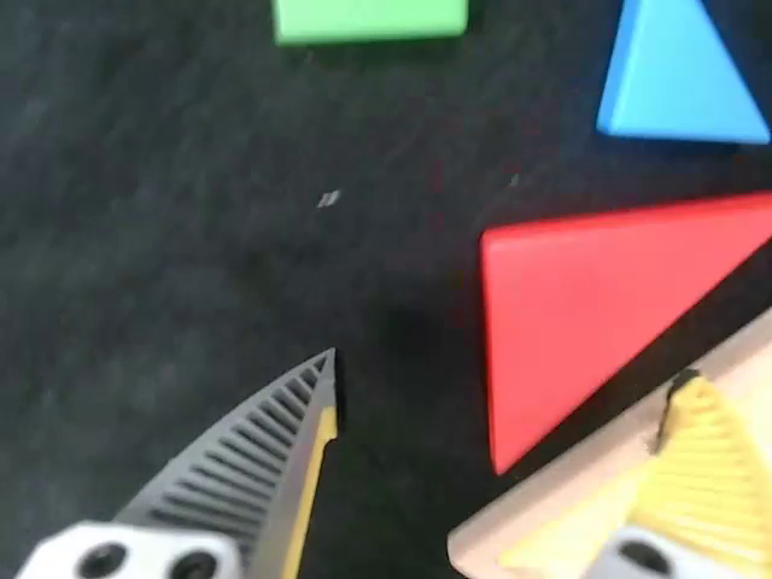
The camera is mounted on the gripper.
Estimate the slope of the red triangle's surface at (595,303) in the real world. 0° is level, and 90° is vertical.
0°.
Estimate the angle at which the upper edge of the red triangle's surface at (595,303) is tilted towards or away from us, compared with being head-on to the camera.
28° towards us.
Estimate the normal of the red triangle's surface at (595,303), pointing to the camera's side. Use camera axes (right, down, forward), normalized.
(0.03, 0.43, -0.90)
